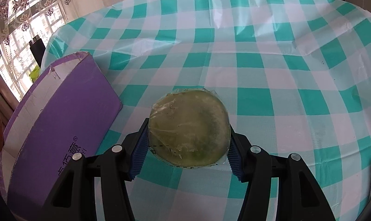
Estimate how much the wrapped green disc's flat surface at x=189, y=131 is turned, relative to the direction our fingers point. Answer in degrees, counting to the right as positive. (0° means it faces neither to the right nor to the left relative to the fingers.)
-14

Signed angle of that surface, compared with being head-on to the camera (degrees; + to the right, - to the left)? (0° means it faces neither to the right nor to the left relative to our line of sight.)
-11

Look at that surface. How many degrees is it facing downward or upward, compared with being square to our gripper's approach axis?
Upward by 34 deg

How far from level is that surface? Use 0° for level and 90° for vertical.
28 deg

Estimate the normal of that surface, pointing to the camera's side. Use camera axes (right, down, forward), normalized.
x=-0.21, y=-0.16, z=-0.96

